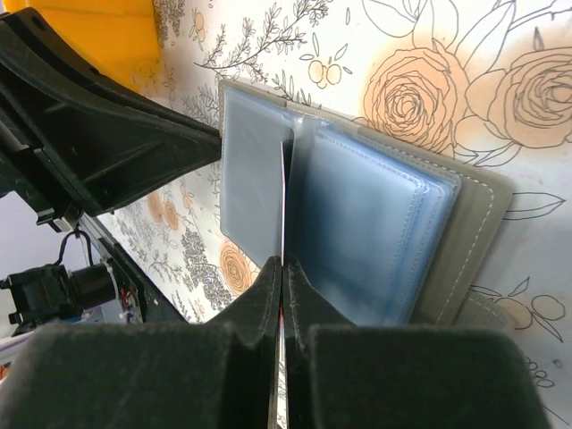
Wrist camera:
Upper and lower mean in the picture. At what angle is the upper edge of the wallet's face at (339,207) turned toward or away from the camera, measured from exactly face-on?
13° toward
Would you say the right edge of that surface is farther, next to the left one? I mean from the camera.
no
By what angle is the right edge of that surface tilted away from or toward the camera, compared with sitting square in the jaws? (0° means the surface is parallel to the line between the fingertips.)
51° toward
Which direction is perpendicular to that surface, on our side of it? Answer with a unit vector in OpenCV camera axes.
x=-0.78, y=0.18, z=-0.60
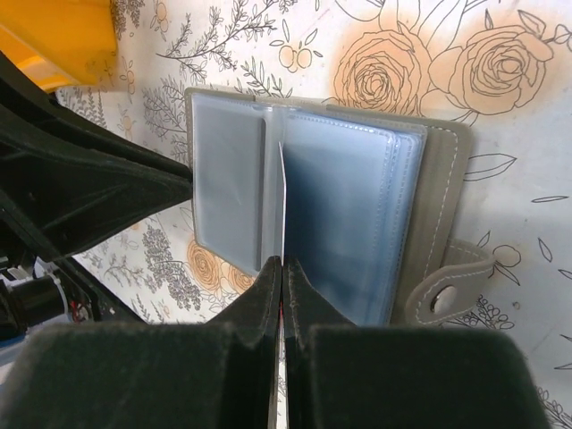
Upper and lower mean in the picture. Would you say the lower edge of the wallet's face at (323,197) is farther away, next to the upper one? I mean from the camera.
yes
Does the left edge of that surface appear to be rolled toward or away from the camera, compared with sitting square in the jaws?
away
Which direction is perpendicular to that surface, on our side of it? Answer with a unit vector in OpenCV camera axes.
x=-0.71, y=0.22, z=-0.67
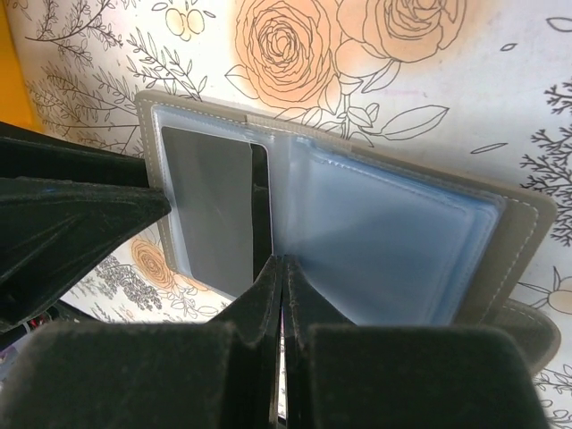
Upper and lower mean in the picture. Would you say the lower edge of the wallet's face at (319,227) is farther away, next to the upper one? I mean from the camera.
yes
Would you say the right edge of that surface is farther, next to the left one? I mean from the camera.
no
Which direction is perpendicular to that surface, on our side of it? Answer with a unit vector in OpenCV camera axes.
x=-0.53, y=0.40, z=-0.75
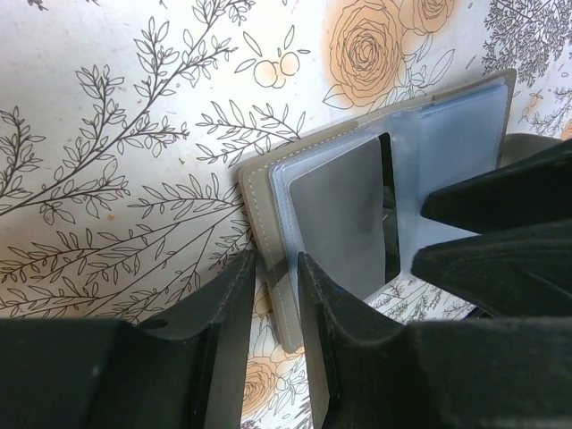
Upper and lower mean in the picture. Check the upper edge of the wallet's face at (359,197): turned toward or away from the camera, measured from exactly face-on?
toward
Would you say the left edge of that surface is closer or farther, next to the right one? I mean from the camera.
closer
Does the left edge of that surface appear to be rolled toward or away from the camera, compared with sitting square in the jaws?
toward
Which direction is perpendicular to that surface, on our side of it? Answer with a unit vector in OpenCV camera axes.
x=0.46, y=0.38, z=-0.80
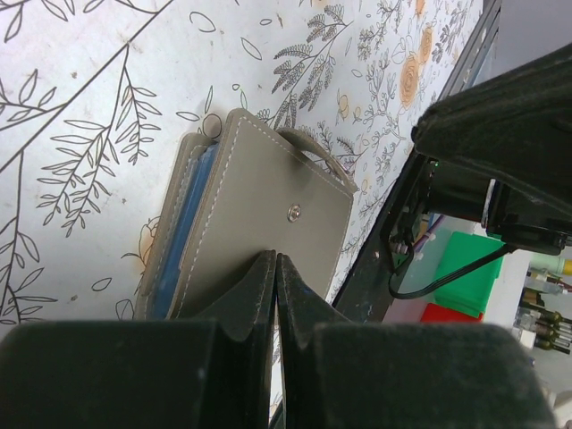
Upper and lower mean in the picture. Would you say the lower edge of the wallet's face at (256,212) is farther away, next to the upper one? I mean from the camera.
yes
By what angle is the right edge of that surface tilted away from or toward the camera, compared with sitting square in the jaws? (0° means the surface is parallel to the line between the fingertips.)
52° away
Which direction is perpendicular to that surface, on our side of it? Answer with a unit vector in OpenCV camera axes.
x=0.80, y=0.21, z=-0.56
